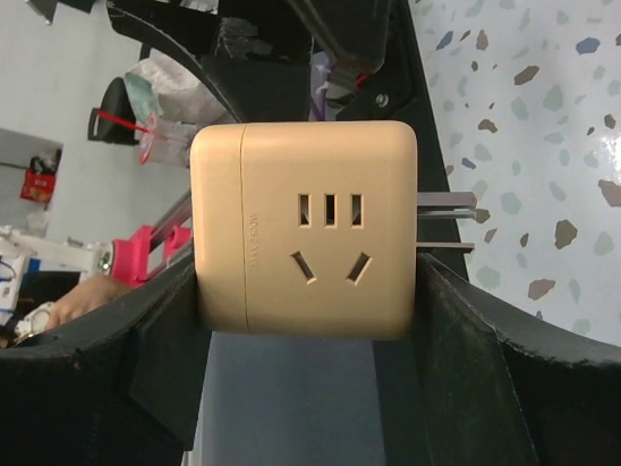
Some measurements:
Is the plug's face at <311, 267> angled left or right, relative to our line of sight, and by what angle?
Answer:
8° left.
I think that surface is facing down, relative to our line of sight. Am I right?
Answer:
Yes.
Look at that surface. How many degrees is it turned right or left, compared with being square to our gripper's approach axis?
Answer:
9° left.
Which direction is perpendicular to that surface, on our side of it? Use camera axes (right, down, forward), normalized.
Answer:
(-0.13, 0.21, -0.97)
